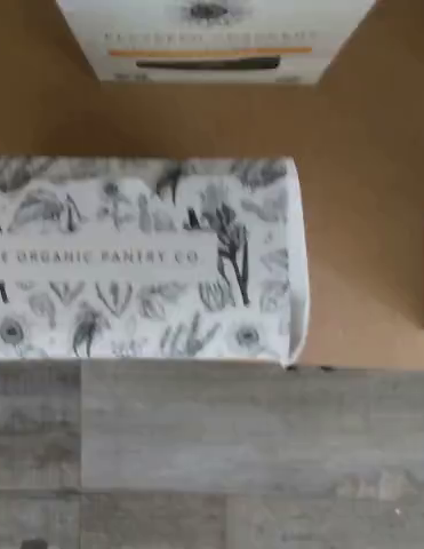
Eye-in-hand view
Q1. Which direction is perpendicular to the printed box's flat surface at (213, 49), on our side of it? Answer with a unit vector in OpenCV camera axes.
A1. [-0.02, 1.00, 0.01]

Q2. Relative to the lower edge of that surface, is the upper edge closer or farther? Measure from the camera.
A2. closer

